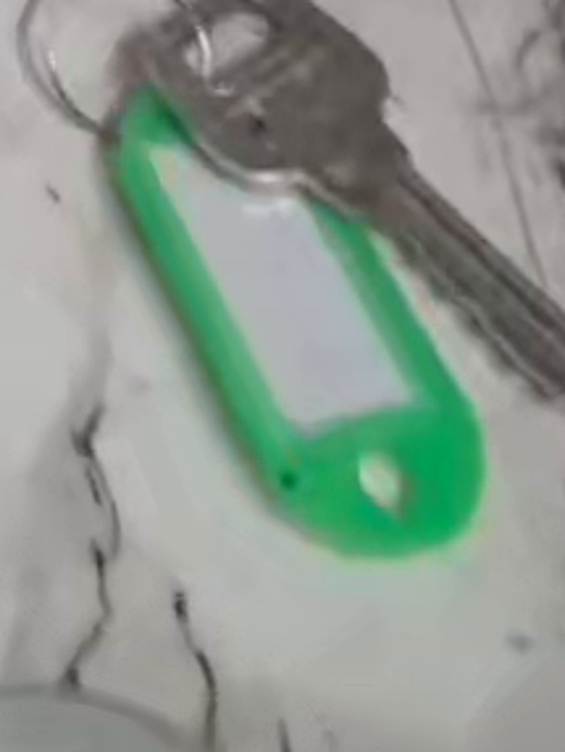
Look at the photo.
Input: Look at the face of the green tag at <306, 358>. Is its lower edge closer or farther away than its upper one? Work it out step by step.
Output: Normal (right, down, forward): [0.10, -0.38, -0.92]
Result: closer
